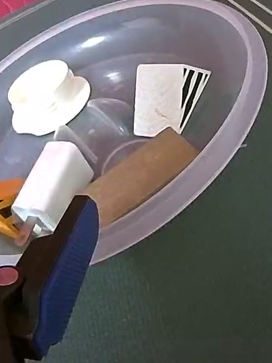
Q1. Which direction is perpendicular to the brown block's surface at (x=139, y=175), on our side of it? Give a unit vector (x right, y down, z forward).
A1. (-0.31, -0.52, -0.80)

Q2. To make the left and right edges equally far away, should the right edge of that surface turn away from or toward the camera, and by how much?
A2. turn it 21° away from the camera

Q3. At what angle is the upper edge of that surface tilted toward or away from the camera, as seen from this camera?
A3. 34° away from the camera

